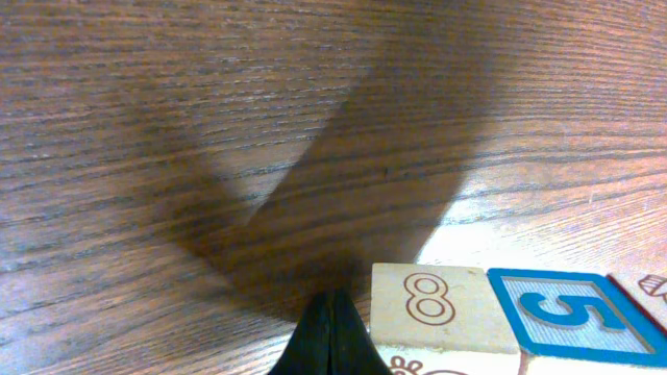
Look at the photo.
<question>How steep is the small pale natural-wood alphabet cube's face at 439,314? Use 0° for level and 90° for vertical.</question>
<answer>81 degrees</answer>
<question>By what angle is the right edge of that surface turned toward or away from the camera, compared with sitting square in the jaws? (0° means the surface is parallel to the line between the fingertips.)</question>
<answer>0 degrees</answer>
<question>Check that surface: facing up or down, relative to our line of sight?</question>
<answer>up</answer>
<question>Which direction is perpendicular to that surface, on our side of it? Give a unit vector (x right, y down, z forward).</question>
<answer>(0.01, -0.89, -0.46)</answer>
